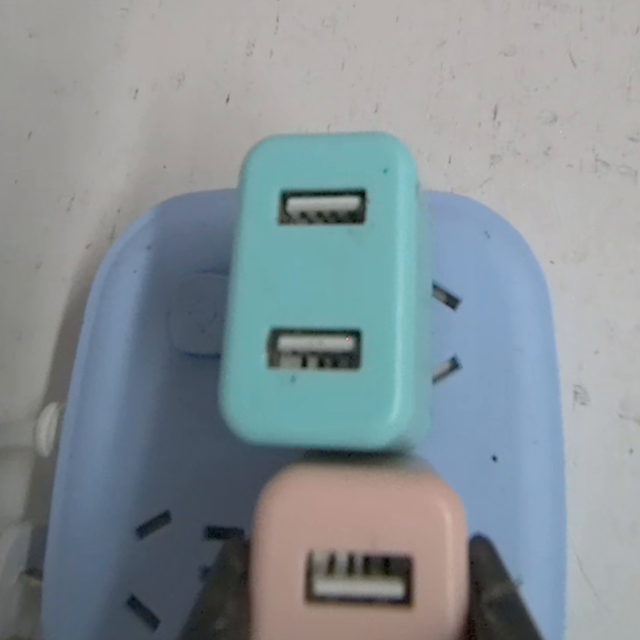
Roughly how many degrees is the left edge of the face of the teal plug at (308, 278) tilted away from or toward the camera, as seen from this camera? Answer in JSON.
{"direction": "away", "degrees": 6}
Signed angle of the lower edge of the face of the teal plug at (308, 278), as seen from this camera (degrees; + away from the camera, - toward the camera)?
-12
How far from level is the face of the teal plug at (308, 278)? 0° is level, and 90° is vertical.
6 degrees.
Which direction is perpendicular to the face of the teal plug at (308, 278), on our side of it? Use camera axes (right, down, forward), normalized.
(-0.08, -0.16, -0.98)
